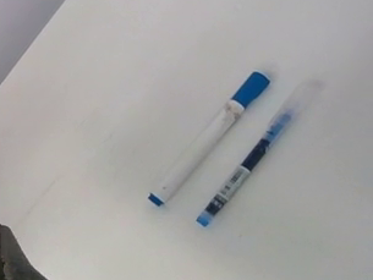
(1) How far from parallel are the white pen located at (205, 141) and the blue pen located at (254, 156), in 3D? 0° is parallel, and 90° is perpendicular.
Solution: 7°
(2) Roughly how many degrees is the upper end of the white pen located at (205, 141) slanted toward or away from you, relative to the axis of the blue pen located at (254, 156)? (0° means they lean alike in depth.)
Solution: Toward by 7°
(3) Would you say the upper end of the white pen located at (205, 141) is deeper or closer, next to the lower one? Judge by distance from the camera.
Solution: Deeper
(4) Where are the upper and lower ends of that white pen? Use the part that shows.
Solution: (262, 74) and (153, 202)
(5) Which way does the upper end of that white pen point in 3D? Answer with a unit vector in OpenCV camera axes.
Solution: (0.61, -0.78, 0.14)
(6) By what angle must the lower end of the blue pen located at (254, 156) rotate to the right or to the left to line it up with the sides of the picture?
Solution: Turn it right by 38°
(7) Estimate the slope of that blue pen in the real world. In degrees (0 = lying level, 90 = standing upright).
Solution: 3°
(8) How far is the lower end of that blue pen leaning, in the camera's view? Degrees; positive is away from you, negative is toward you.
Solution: -18
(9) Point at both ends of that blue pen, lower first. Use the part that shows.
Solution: (201, 225) and (314, 80)
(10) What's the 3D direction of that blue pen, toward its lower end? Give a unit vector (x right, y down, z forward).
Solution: (-0.56, 0.79, -0.26)
